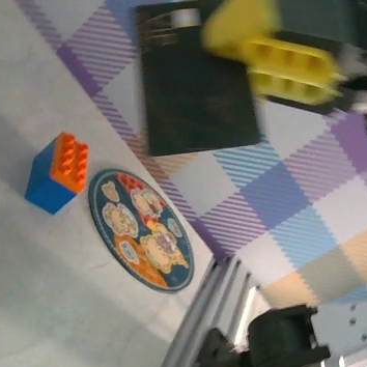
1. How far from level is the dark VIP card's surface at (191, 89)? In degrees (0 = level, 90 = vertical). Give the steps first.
Normal (right, down, forward): [-0.08, -0.38, -0.92]
Up: [0.75, -0.54, -0.38]
Result: 60 deg
